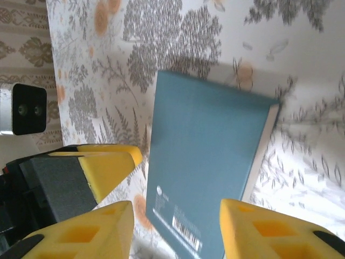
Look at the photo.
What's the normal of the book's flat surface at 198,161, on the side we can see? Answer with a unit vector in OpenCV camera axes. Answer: (-0.75, 0.16, -0.64)
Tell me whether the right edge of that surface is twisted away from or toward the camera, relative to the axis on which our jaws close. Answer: toward
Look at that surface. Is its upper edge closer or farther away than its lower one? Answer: closer
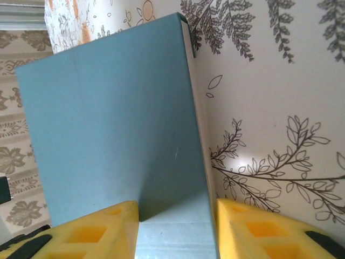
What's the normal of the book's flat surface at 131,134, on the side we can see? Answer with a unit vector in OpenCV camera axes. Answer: (-0.35, 0.18, -0.92)
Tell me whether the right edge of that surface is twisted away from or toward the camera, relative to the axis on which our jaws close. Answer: toward
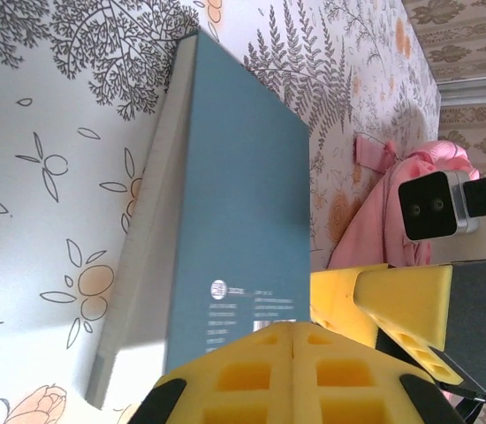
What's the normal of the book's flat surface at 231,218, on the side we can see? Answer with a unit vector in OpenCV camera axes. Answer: (0.77, -0.11, -0.63)
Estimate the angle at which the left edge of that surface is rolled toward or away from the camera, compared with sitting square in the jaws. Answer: 58° toward
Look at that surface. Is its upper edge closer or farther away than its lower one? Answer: farther away
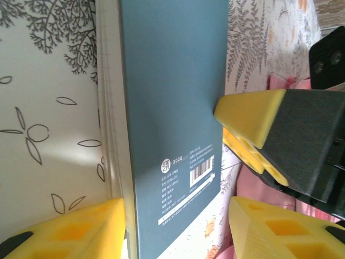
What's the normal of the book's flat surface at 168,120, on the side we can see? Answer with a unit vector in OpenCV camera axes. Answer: (0.79, 0.16, -0.59)
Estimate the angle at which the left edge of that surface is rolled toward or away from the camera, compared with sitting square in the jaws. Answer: 53° toward
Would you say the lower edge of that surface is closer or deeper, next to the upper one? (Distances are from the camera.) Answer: deeper
